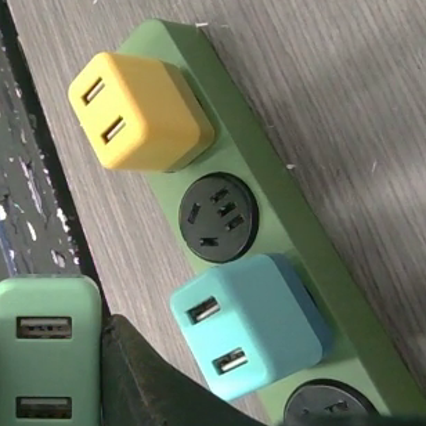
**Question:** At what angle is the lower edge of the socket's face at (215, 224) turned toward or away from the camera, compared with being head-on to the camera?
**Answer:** away from the camera by 5 degrees

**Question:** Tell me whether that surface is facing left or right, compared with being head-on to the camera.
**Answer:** left

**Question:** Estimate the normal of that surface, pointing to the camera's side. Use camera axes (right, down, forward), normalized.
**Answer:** (-0.55, 0.06, -0.84)

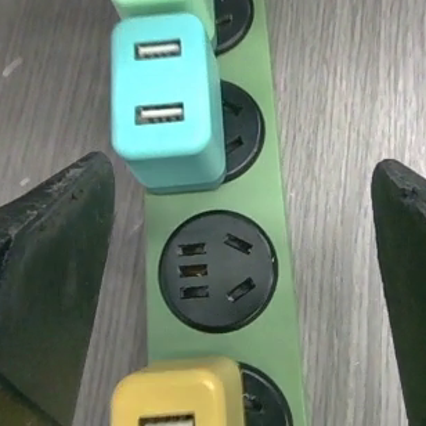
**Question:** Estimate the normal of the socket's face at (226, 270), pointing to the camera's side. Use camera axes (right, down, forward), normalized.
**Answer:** (-0.10, -0.15, -0.98)

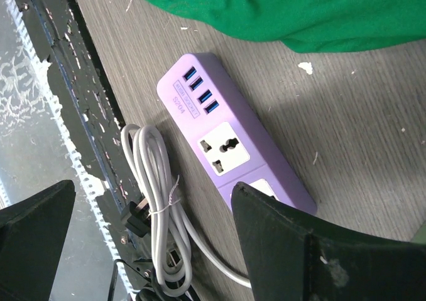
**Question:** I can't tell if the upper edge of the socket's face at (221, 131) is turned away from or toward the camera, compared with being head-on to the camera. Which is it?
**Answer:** toward the camera

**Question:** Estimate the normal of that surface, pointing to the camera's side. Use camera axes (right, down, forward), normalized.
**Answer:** (-0.48, 0.26, -0.84)

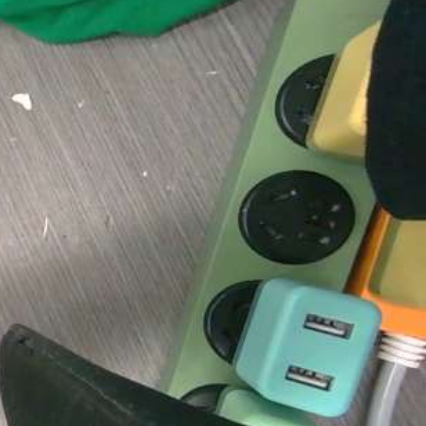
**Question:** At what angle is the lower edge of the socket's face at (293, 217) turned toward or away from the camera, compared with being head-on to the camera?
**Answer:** toward the camera by 1 degree

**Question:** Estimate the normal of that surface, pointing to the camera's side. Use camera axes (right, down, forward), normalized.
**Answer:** (0.14, -0.03, -0.99)

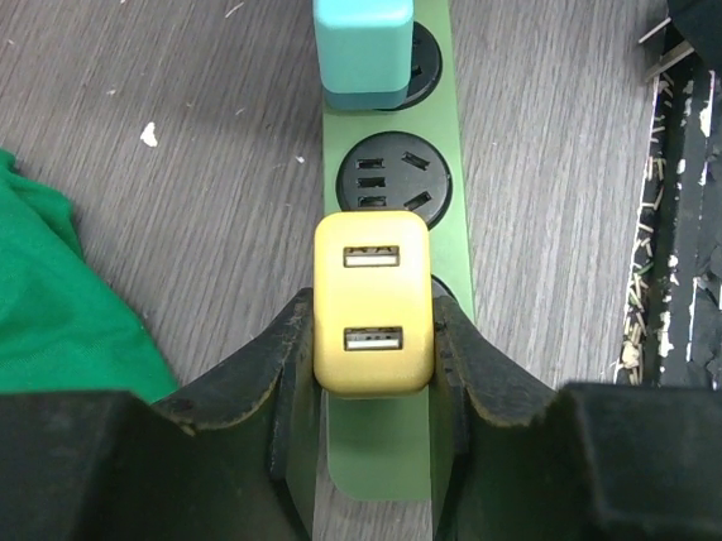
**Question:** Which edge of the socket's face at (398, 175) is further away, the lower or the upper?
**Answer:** the upper edge

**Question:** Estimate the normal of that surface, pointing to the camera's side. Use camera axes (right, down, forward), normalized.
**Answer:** (-0.07, -0.17, -0.98)

